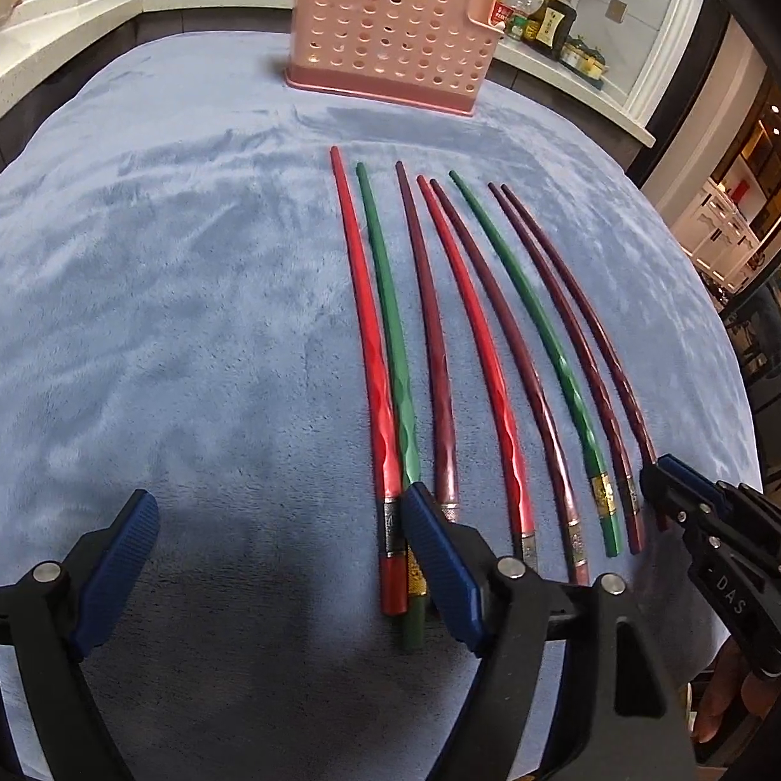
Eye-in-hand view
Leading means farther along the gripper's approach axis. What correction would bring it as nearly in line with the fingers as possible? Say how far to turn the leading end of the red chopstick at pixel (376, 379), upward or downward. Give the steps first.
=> Ends: upper (333, 146); lower (394, 615)
Axis, lower to upper (right, down, forward): (-0.13, -0.91, 0.40)
Fingers: (-0.29, -0.28, 0.92)
Result: turn it downward by 49 degrees
